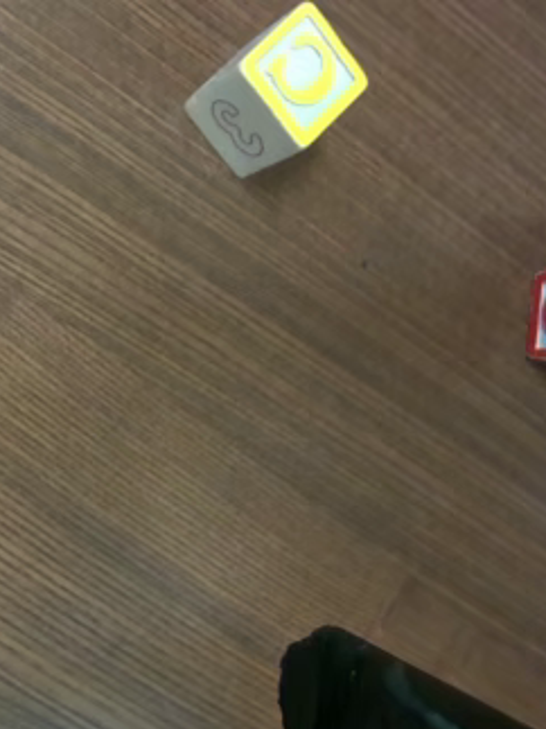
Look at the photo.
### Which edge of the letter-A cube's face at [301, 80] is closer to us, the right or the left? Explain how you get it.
Normal (right, down, forward): (0.52, -0.01, -0.86)
Result: Left.

